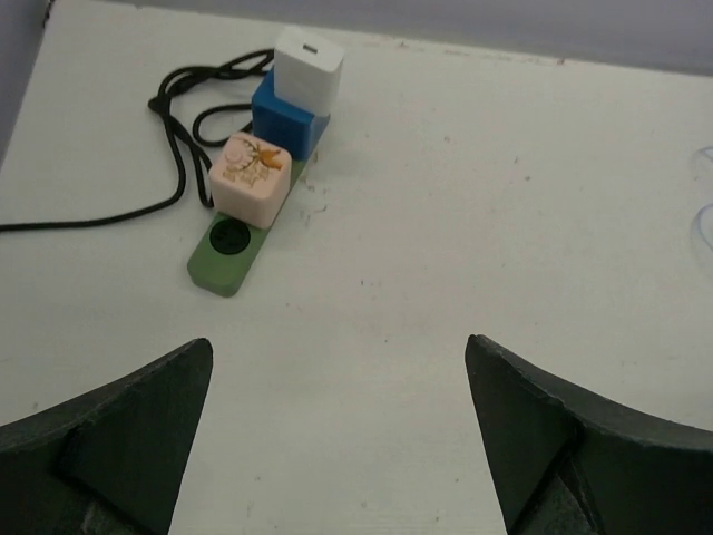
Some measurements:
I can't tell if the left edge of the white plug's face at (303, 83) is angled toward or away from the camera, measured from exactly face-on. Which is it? away
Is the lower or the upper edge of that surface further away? lower
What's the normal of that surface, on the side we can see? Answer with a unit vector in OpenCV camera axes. (-0.32, 0.86, -0.41)
